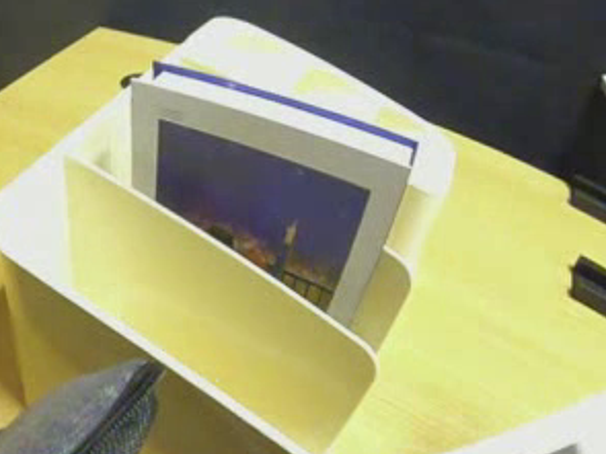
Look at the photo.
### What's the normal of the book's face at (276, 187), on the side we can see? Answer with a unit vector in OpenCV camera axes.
[-0.28, 0.52, -0.80]

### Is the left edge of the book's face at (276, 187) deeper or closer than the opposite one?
deeper

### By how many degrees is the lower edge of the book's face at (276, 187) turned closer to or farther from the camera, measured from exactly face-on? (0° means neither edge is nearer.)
farther by 30°

